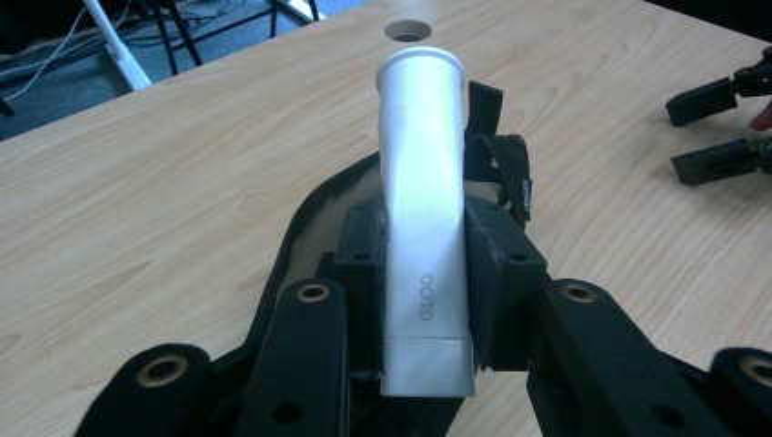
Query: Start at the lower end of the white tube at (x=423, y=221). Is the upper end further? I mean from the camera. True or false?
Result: true
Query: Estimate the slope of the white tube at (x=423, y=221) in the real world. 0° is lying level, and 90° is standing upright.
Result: 18 degrees
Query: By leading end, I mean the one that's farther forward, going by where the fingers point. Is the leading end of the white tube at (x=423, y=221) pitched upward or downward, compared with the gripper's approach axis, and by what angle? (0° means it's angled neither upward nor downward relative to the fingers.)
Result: 53 degrees up
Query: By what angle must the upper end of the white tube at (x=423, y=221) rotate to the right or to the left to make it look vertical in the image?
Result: turn it 1 degree right
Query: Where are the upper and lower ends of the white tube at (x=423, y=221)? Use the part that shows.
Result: (x=420, y=46) and (x=425, y=397)
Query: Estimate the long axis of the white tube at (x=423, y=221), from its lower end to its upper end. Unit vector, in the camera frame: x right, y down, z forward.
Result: (0.02, -0.94, 0.34)
